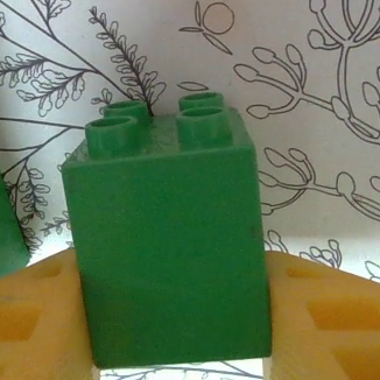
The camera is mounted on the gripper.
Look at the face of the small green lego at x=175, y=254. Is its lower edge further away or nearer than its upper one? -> Further away.
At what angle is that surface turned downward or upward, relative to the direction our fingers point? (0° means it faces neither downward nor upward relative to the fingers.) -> Up by 16 degrees.
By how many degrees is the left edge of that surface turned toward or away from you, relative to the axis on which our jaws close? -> Away by 3 degrees.
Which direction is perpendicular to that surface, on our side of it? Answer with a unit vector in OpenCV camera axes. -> (-0.01, 0.35, -0.94)
